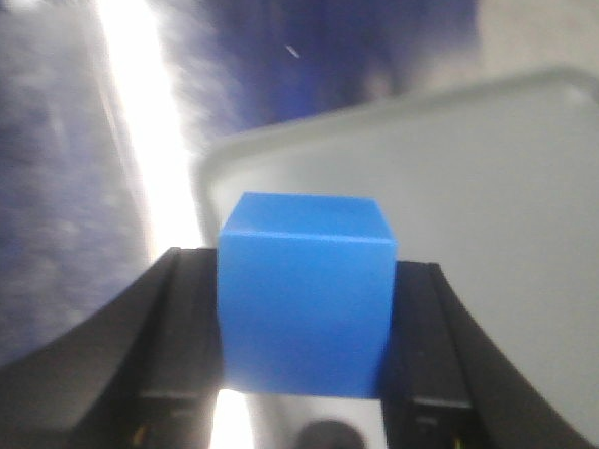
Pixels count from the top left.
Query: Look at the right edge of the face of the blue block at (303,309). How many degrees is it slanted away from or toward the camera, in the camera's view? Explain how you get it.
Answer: Normal (right, down, forward): (0.01, 0.41, -0.91)
Result: 1 degree away
